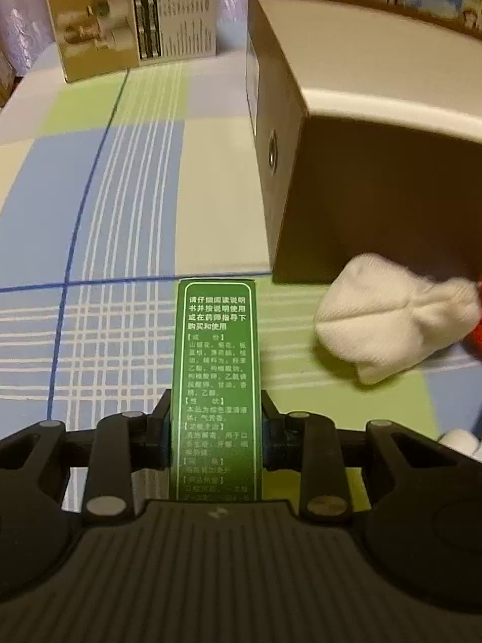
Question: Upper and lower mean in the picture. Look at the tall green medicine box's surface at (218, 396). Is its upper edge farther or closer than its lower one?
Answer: farther

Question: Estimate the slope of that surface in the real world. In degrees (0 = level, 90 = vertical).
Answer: 5°

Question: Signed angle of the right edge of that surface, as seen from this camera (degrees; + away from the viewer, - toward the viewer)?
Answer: 1

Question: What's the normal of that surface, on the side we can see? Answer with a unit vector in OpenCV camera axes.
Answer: x=0.07, y=-0.35, z=-0.93

